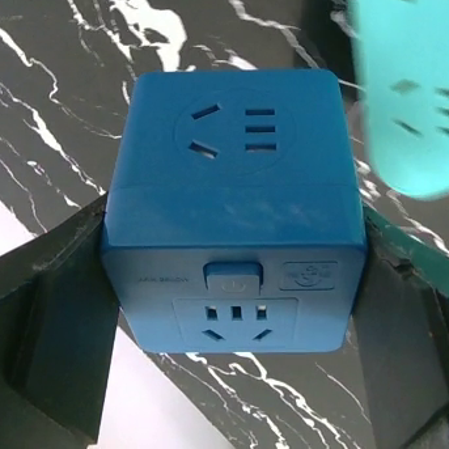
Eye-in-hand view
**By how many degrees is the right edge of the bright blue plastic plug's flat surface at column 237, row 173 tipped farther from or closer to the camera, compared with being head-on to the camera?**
closer to the camera by 5 degrees

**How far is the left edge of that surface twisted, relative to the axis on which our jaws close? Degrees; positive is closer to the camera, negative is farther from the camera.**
-4

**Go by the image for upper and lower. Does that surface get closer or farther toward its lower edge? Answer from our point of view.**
closer

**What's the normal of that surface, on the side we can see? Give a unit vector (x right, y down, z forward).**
[-0.09, -0.49, -0.86]

